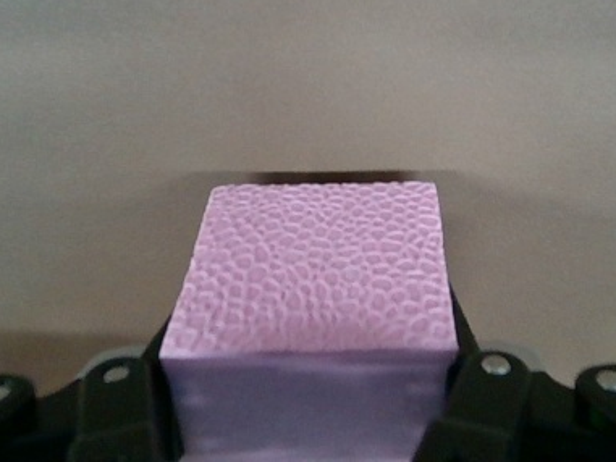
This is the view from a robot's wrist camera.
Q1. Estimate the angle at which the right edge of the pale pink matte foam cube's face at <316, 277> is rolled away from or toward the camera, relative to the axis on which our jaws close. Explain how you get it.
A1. Normal (right, down, forward): x=-0.04, y=-0.79, z=-0.61
Line between the fingertips: x=1.00, y=0.00, z=-0.08
Result: 0°

